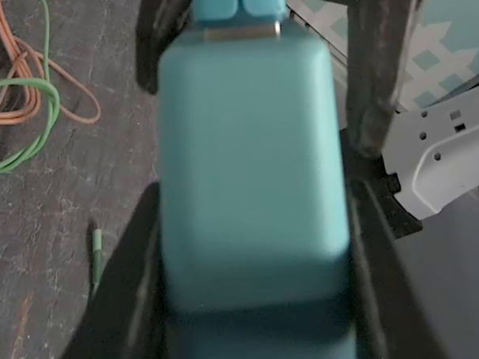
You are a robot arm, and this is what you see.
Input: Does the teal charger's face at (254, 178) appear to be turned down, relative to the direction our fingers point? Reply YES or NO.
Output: NO
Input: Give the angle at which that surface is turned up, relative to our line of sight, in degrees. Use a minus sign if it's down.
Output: -14
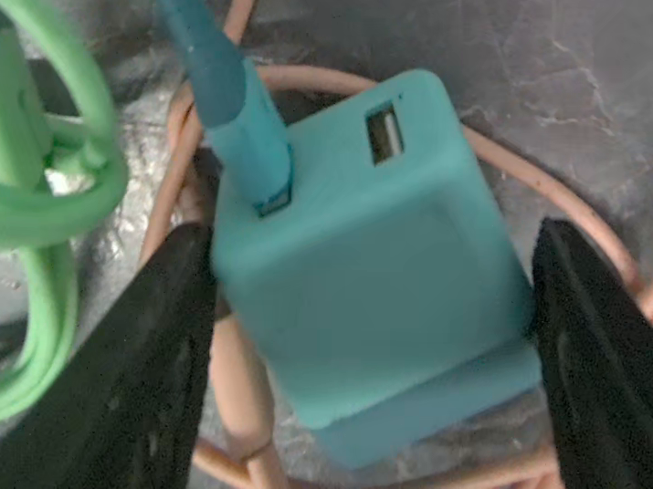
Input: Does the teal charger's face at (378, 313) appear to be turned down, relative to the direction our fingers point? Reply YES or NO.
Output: NO
